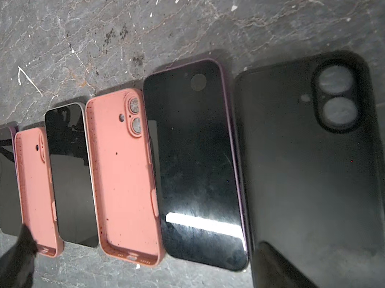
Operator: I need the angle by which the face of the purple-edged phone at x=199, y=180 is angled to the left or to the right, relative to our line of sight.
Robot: Left by 25°
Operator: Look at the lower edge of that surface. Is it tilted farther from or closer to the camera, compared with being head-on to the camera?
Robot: Farther
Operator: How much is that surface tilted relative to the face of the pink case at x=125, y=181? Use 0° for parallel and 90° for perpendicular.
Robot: 4°
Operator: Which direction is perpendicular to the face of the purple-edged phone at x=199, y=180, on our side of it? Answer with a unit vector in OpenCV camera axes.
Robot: (-0.43, 0.16, -0.89)
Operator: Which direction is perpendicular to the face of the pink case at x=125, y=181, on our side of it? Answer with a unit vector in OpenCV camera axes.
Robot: (-0.38, 0.13, -0.92)
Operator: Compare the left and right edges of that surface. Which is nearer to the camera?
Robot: Right
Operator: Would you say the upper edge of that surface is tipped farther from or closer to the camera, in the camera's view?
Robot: Closer
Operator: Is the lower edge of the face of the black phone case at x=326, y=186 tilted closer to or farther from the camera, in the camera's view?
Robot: Farther
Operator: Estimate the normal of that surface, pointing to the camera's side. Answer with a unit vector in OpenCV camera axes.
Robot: (-0.40, 0.14, -0.90)
